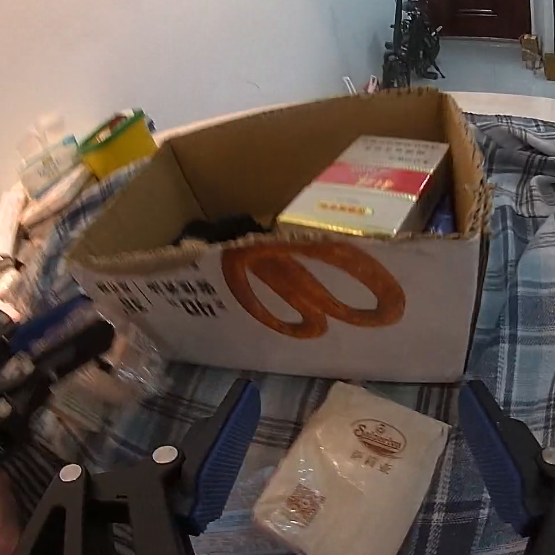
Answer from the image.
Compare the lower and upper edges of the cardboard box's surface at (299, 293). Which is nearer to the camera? The upper edge.
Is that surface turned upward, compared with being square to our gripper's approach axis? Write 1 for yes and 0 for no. 0
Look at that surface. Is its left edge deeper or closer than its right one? Deeper.
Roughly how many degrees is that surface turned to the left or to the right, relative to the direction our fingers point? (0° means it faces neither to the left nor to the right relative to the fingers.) 13 degrees to the left.
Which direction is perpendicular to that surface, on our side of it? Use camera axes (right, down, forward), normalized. (-0.32, 0.73, -0.61)
